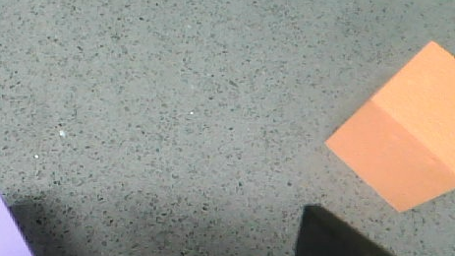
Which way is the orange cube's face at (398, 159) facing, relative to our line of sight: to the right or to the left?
Left.
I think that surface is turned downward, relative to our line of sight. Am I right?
Yep.
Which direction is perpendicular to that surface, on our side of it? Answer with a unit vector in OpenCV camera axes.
[-0.68, 0.57, -0.46]
